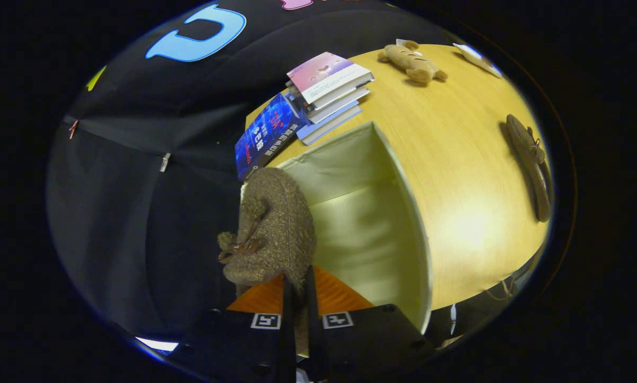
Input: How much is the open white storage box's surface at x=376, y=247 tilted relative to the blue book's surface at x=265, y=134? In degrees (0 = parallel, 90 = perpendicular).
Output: 9°
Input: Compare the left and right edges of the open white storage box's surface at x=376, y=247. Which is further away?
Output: Left
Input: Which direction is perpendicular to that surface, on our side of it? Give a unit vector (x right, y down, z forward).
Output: (-0.52, -0.21, -0.83)
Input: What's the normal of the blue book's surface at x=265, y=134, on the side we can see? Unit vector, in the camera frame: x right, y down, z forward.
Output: (-0.63, -0.10, -0.77)
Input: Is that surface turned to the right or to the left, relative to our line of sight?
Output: Left
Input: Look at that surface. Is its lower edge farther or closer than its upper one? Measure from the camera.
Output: Closer
